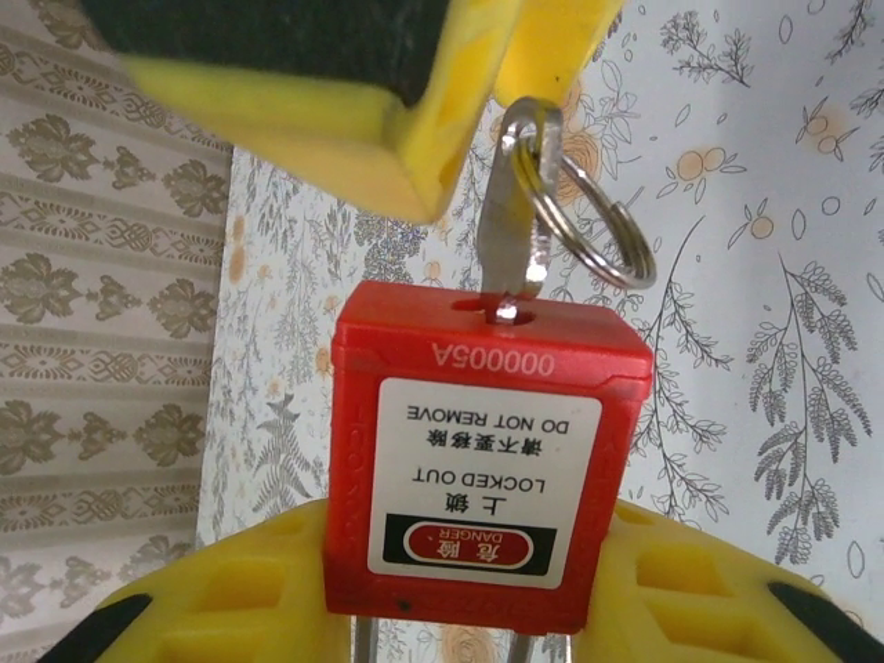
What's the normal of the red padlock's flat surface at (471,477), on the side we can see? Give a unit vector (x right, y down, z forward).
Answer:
[-0.02, 0.33, -0.94]
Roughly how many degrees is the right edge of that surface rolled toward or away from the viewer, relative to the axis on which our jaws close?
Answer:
0 deg.
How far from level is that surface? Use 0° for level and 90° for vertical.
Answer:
52 deg.
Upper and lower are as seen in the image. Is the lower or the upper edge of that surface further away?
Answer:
The lower edge.
